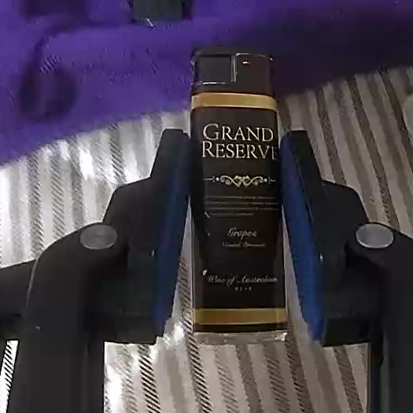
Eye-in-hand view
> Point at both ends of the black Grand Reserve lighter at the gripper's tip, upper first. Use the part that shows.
x=232, y=49 and x=239, y=340
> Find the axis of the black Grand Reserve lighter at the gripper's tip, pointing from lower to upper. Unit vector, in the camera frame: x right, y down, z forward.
[0.00, -0.99, 0.11]
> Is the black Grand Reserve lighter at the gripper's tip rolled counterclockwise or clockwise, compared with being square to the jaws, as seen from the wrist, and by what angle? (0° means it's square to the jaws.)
counterclockwise by 2°
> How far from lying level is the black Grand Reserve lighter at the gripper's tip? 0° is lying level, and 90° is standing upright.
5°
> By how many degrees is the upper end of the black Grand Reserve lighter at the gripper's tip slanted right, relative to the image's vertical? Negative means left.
-1
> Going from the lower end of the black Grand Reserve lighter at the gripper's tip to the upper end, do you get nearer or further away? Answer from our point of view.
further away
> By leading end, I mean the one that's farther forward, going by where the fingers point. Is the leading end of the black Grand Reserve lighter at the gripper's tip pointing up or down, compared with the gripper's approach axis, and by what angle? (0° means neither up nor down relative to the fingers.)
up by 46°
